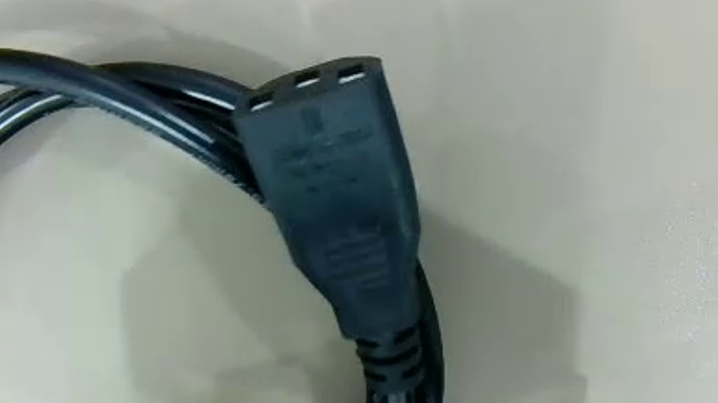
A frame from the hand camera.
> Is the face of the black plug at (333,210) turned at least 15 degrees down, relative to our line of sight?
Yes.
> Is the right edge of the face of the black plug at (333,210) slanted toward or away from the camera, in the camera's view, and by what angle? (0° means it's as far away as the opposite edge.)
2 degrees toward the camera.
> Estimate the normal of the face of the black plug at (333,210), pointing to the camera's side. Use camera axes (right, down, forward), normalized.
(0.00, 0.48, -0.88)
